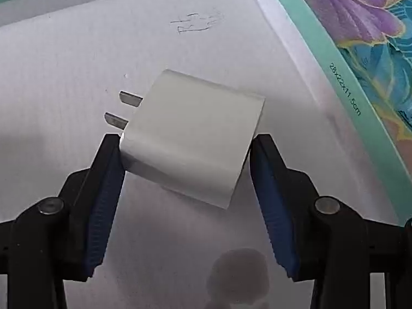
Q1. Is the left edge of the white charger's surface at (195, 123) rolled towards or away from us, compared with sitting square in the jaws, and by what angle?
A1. 0°

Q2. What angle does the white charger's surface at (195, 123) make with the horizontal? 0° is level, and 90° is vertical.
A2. 7°

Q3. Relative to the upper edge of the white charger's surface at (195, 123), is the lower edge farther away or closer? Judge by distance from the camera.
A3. closer

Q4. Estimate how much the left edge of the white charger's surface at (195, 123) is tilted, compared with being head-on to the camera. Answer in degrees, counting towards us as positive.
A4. 2

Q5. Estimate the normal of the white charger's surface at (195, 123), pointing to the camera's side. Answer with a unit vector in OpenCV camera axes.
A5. [0.06, -0.44, -0.90]

